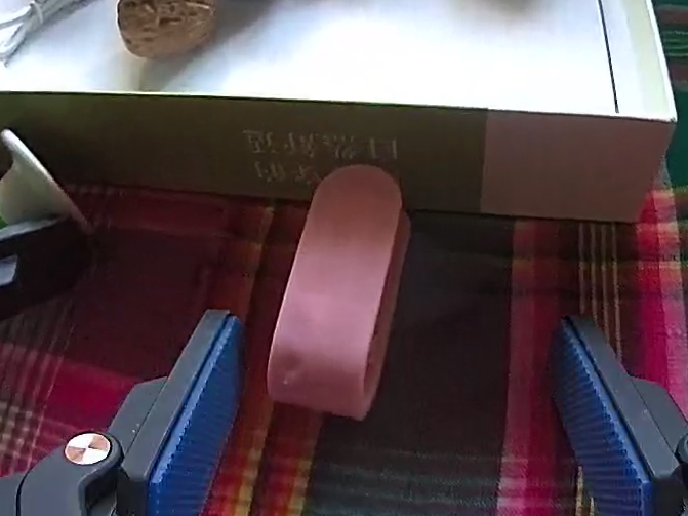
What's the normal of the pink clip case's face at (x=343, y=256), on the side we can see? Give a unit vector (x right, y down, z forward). [-0.13, -0.44, -0.89]
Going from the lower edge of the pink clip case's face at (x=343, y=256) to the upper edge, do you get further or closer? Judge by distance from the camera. Further
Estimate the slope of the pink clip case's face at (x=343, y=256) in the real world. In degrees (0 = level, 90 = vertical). 4°
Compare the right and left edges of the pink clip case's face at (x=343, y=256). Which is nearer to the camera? The right edge
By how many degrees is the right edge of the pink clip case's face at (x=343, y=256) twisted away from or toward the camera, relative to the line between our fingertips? Toward the camera by 4°
